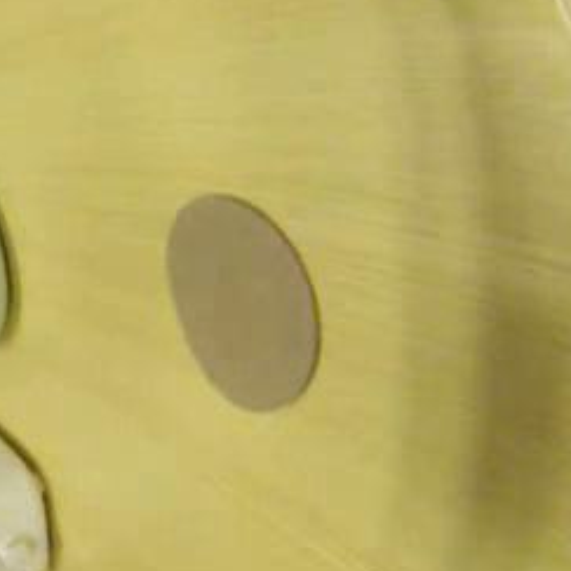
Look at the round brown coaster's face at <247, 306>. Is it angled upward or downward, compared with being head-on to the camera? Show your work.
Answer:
Normal (right, down, forward): (-0.72, 0.20, -0.66)
Result: down
